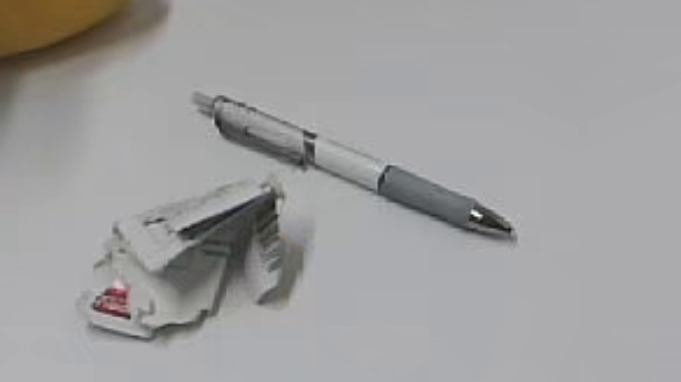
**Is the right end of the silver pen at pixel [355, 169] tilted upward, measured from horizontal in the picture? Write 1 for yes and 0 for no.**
0

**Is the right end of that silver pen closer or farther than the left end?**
Closer

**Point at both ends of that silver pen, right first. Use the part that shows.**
[515, 233] and [191, 102]

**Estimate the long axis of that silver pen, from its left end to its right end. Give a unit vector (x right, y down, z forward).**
x=0.84, y=0.35, z=-0.41

